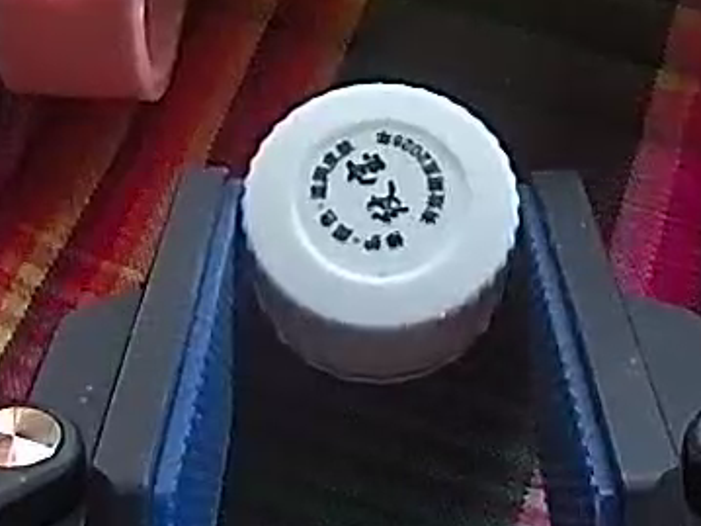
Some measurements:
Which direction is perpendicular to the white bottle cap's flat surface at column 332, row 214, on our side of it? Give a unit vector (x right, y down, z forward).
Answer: [-0.03, -0.35, -0.94]
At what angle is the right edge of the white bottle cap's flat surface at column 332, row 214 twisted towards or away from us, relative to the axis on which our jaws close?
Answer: 2° towards us
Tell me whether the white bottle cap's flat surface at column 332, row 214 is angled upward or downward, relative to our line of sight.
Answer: upward
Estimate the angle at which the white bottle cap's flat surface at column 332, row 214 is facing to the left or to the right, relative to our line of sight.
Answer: 3° to the left
